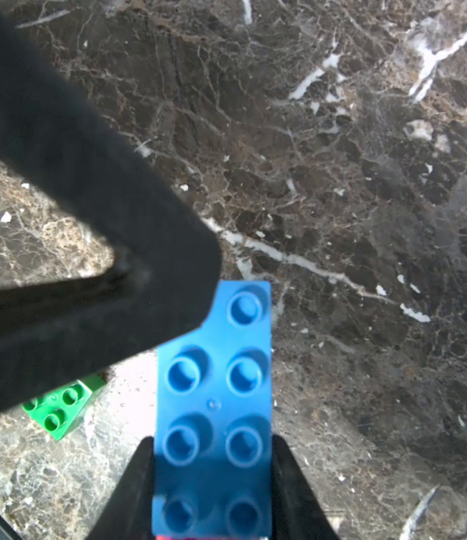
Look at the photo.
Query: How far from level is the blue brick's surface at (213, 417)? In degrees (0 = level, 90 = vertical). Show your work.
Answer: Normal (right, down, forward): [-0.05, -0.12, -0.99]
Up: [0.02, -0.10, -0.99]
Result: 4 degrees
